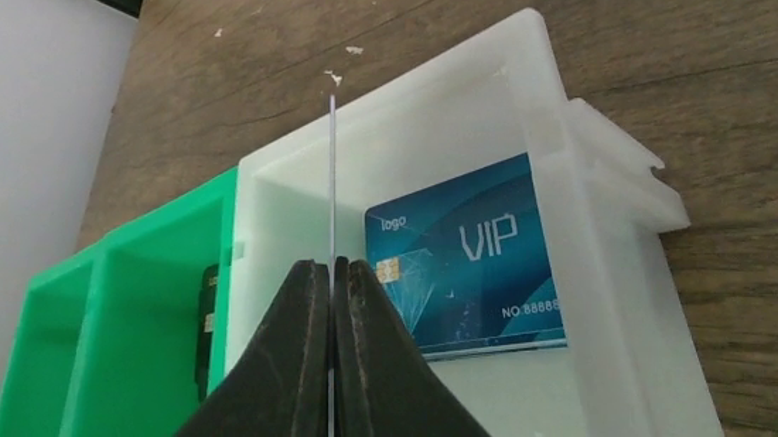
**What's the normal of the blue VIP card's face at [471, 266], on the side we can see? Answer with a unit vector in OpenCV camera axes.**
[-0.67, -0.19, -0.72]

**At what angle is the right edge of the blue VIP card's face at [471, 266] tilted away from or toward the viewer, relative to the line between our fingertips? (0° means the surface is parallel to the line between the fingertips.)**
47 deg toward

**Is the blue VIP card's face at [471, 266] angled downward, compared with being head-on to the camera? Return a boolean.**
false

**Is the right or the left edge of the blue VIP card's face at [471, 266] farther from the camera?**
left

